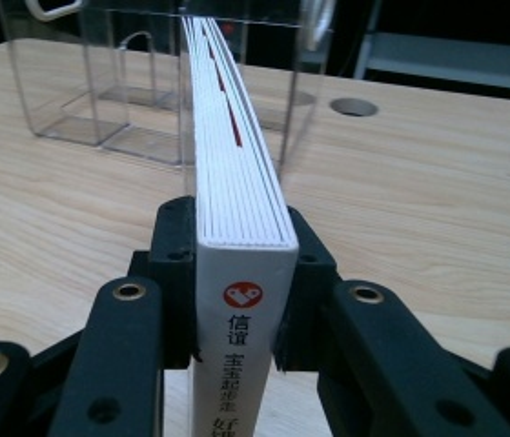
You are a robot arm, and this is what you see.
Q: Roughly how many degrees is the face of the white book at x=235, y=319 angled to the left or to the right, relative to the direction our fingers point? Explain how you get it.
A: Normal (right, down, forward): (0.15, 0.53, -0.84)
Fingers: (-0.15, -0.31, 0.94)
Result: To the right by 1°
